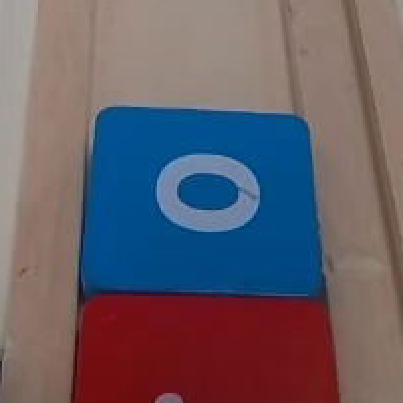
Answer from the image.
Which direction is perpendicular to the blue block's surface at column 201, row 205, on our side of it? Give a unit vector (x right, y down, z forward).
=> [0.05, -0.58, -0.81]
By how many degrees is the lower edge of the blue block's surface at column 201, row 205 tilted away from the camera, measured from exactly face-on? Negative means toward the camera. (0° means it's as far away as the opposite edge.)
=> -35
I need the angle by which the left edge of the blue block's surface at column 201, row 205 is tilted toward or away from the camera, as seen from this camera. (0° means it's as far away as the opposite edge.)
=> Toward the camera by 3 degrees
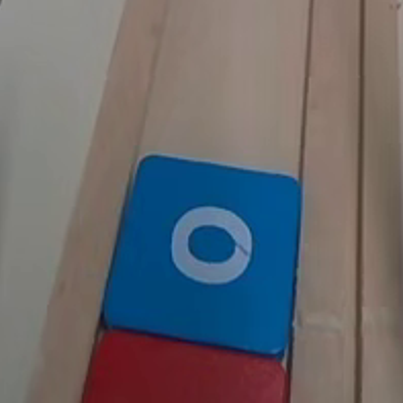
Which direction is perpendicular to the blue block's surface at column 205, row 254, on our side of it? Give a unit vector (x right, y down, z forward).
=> [-0.04, -0.41, -0.91]
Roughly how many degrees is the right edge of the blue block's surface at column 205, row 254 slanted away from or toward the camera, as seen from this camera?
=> Toward the camera by 2 degrees
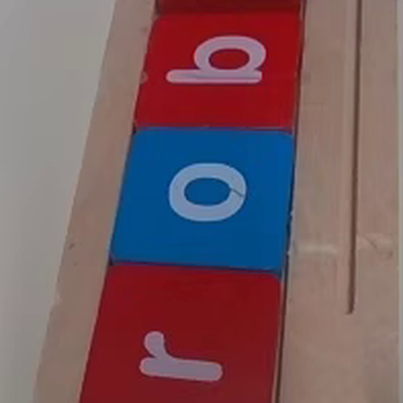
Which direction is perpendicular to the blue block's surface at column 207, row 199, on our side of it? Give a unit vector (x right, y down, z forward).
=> [-0.08, -0.59, -0.80]
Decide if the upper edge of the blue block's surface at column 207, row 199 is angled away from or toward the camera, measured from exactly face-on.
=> Away from the camera
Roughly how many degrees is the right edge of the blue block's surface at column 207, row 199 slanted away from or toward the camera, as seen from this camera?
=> Toward the camera by 6 degrees
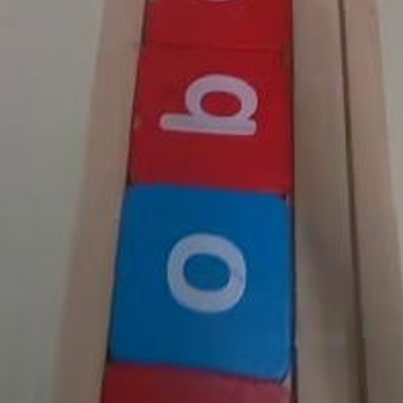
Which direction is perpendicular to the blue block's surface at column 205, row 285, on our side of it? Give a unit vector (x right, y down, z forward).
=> [-0.02, -0.34, -0.94]
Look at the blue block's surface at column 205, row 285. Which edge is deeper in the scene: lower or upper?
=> The upper edge
